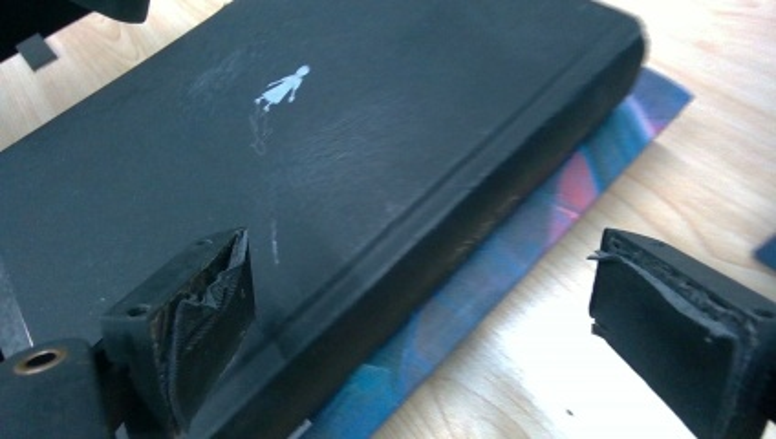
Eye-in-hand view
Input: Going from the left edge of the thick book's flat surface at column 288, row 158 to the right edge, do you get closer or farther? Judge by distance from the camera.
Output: Closer.
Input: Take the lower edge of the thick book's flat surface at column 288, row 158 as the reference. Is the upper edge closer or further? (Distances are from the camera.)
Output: Further.
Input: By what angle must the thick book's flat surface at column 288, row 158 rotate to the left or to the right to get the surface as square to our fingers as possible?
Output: Turn it 13 degrees right.
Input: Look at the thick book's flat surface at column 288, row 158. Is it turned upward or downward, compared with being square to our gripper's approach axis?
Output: Up.
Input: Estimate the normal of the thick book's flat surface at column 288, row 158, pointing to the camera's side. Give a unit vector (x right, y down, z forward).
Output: (-0.16, -0.44, -0.88)
